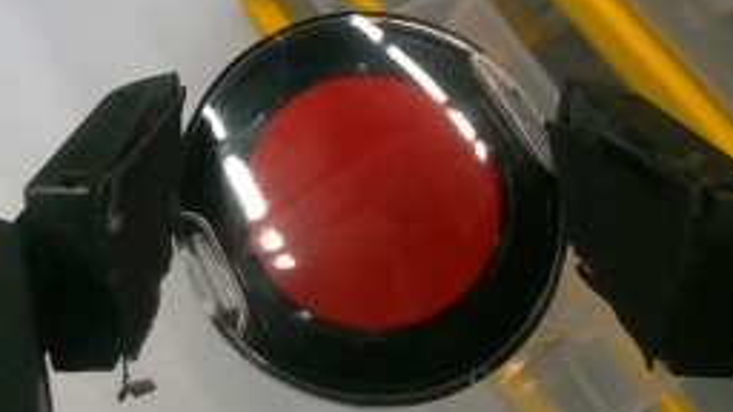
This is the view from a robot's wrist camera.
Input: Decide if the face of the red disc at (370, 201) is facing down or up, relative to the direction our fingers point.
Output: up
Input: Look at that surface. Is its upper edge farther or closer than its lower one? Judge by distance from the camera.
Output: farther
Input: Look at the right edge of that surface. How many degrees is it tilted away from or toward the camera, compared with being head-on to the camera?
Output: 6° away
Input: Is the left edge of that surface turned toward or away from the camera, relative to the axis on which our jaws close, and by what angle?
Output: 1° away
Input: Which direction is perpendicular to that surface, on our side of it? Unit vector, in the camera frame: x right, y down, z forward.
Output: [0.09, -0.19, -0.98]
